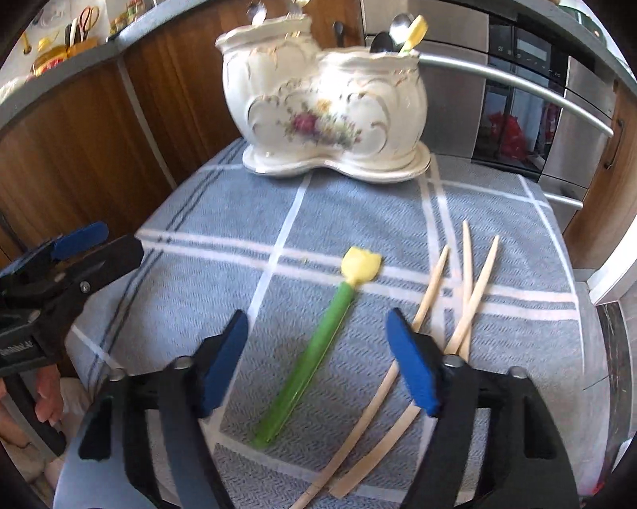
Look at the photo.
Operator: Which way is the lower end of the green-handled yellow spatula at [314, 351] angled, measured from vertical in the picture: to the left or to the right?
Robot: left
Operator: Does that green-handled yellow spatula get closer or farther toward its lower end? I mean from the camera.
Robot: closer
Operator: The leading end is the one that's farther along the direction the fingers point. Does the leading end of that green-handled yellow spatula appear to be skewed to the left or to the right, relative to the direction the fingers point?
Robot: right
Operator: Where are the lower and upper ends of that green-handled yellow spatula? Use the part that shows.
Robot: [256, 447] and [367, 248]
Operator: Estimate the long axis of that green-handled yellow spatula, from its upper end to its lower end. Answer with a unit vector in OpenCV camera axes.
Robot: [-0.46, 0.72, -0.52]
